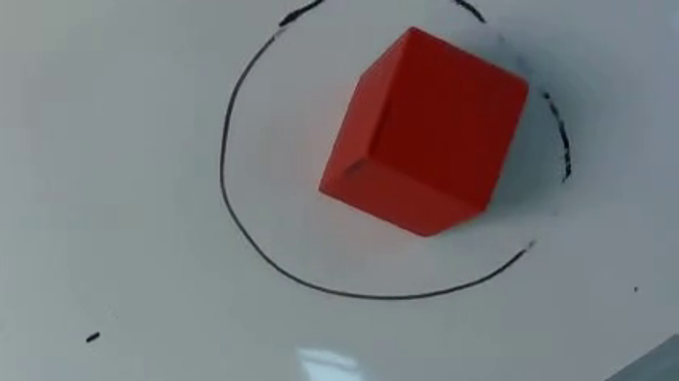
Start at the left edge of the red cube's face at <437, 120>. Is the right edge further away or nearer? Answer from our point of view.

further away

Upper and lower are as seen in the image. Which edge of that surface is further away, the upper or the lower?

the upper edge

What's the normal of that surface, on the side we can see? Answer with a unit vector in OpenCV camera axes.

[0.33, -0.19, -0.92]

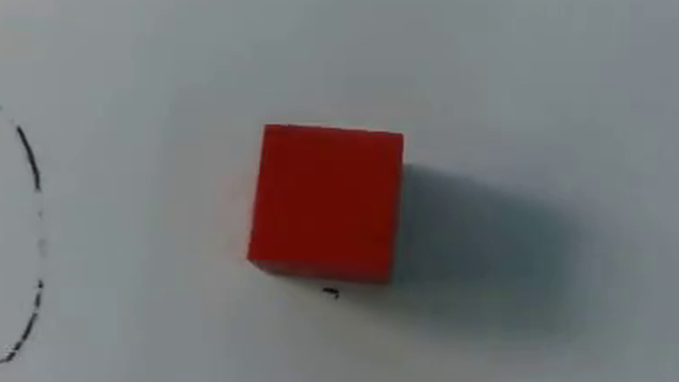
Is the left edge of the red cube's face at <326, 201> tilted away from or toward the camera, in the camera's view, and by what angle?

away from the camera by 5°

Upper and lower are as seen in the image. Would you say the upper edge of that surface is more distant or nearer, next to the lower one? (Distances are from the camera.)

more distant

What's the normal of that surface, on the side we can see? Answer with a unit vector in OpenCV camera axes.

[-0.08, -0.18, -0.98]

